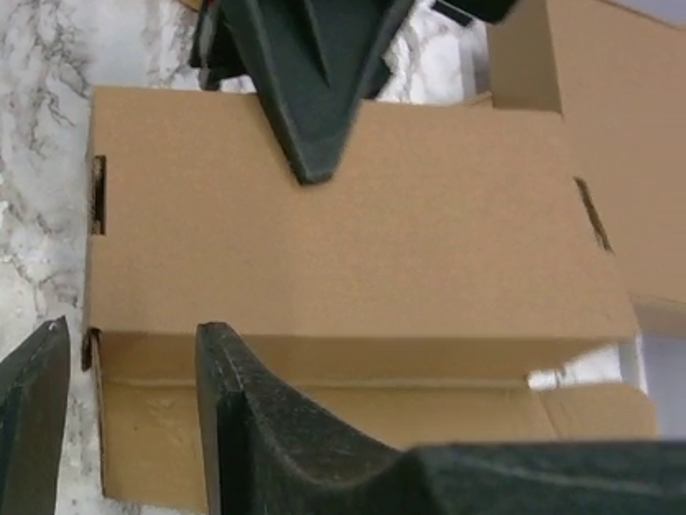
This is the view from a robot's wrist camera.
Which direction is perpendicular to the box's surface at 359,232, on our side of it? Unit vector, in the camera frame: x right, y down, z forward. (0.35, -0.41, -0.84)
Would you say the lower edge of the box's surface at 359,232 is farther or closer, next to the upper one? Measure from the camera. closer
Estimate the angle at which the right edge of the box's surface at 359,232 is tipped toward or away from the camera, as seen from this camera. away from the camera by 24 degrees
